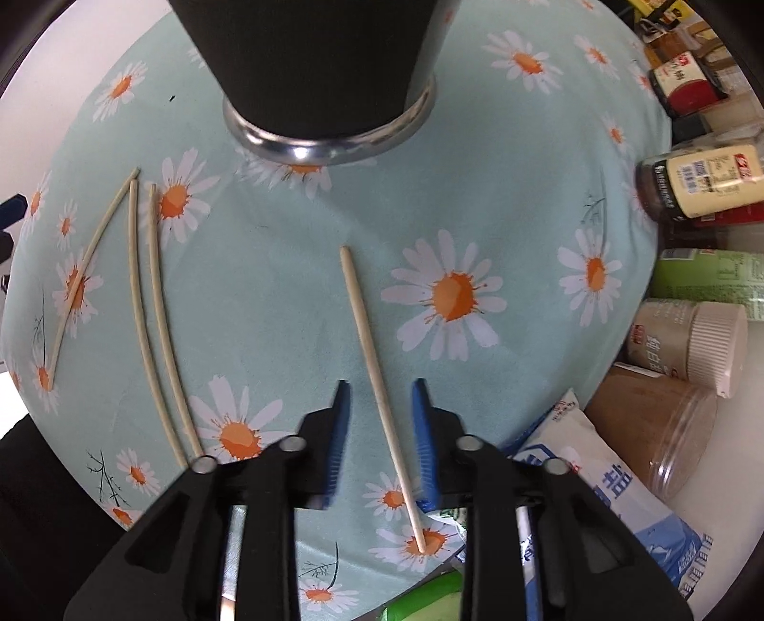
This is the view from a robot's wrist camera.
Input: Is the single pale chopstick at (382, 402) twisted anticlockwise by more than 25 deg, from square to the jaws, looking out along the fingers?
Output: Nope.
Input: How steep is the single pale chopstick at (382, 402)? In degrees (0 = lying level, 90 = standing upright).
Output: 1 deg.
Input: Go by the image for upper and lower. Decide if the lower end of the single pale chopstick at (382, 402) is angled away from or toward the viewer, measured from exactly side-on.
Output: Away from the viewer.
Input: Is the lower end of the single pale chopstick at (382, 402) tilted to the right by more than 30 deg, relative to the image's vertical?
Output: Nope.
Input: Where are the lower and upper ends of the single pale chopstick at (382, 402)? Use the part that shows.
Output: (425, 554) and (342, 245)
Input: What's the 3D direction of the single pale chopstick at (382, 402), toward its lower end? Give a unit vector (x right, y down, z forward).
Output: [0.24, 0.97, 0.09]
